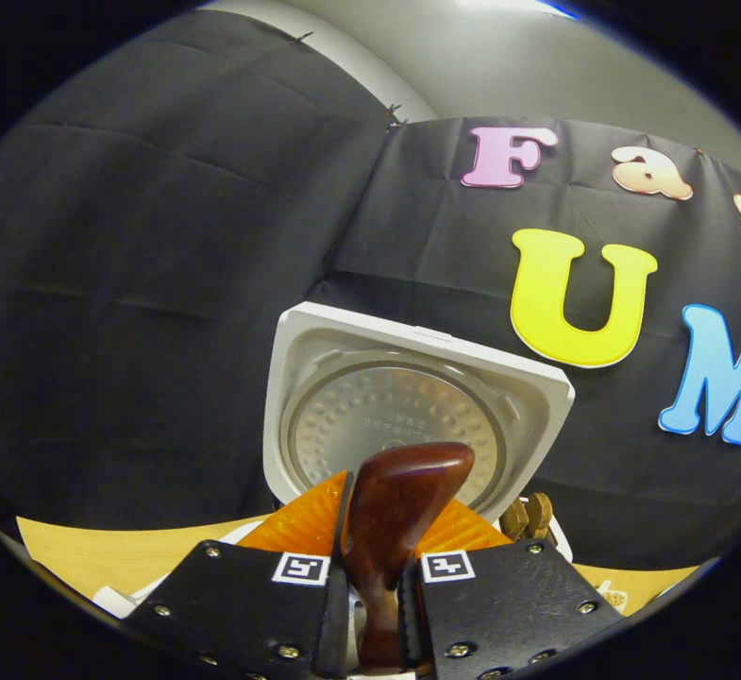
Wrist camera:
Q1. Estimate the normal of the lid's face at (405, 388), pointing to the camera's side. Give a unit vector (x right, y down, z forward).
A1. [-0.20, 0.13, -0.97]

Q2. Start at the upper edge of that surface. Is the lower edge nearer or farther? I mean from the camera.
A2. farther

